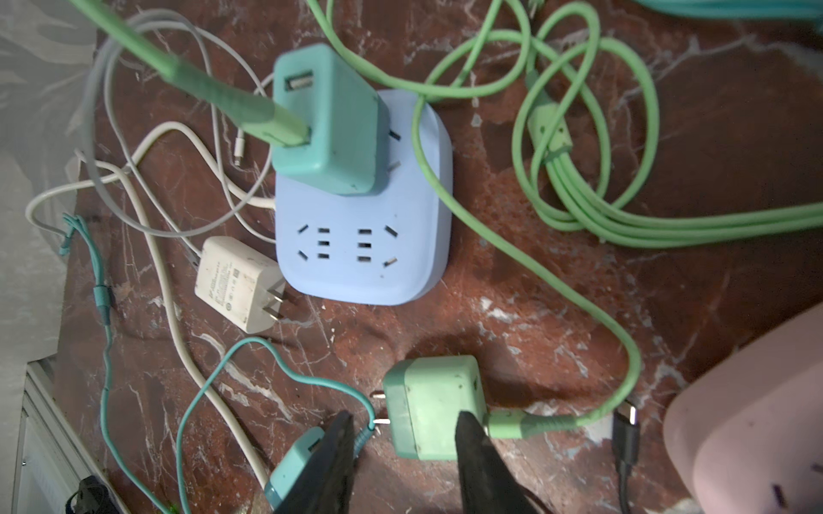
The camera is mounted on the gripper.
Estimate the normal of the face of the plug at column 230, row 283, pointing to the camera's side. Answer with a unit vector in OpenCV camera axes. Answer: (-0.38, 0.01, -0.92)
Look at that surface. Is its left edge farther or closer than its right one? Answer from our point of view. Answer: Farther.
